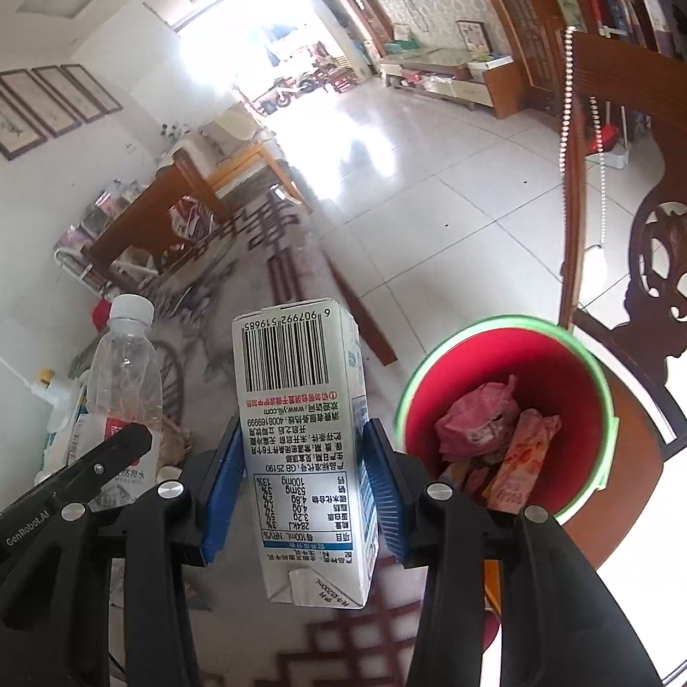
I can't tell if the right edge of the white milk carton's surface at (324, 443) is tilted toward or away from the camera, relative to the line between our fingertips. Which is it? Toward
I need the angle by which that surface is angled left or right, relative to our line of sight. Left by 14 degrees
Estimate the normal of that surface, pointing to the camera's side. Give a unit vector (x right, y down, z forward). (-0.18, -0.13, -0.98)
